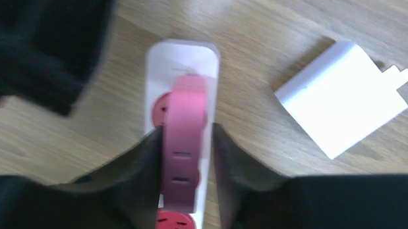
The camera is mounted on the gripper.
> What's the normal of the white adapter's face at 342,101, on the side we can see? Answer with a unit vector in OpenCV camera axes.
x=-0.07, y=0.33, z=-0.94
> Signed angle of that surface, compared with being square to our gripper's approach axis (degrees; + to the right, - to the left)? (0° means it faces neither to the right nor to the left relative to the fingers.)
-6
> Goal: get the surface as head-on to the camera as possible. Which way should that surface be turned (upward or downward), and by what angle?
turn it upward by 18 degrees
